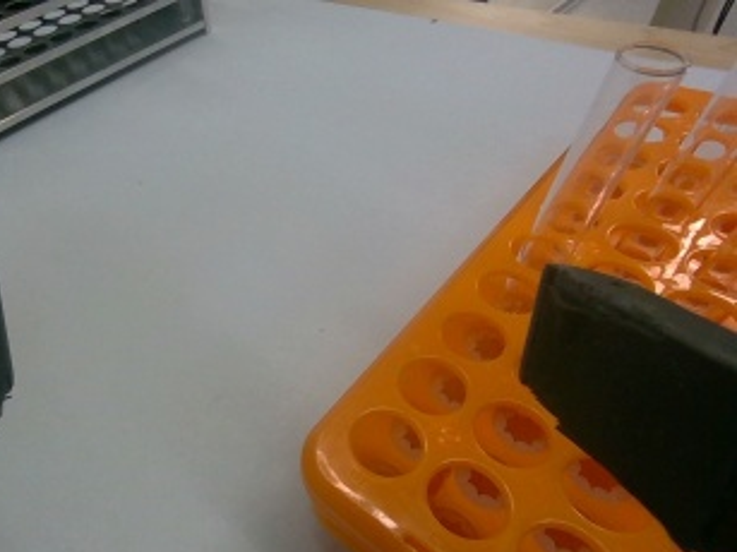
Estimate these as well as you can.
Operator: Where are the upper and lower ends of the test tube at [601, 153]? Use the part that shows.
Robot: [658, 45] and [554, 245]
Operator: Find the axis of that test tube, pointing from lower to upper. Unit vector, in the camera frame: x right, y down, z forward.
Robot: x=0.00, y=-0.54, z=-0.84
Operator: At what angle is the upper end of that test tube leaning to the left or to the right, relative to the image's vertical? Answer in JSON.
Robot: {"direction": "right", "degrees": 27}
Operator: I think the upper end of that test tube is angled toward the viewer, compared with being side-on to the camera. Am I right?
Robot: Yes.
